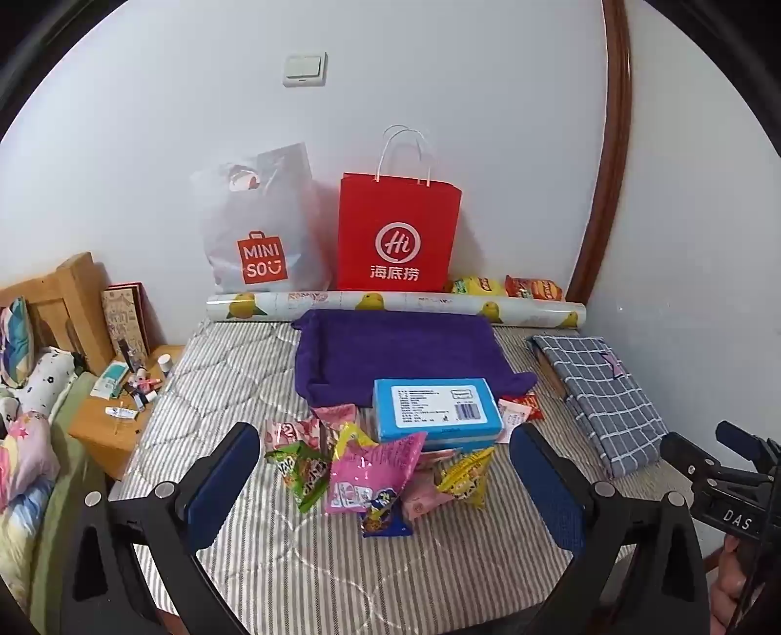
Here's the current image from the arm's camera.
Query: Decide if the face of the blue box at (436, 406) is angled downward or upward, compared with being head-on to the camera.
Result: Upward.
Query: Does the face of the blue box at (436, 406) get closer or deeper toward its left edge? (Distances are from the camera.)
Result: Closer.
